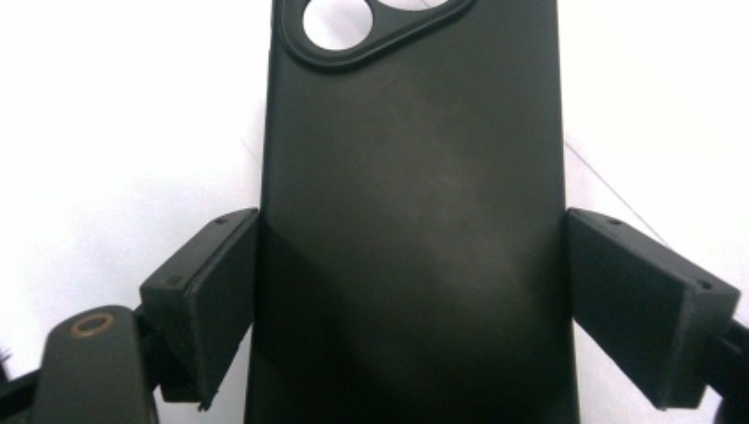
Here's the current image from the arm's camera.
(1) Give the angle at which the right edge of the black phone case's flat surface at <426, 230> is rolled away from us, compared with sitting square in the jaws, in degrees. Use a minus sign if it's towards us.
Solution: 0
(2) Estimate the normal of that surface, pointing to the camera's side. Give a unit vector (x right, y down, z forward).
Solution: [0.01, -0.11, -0.99]
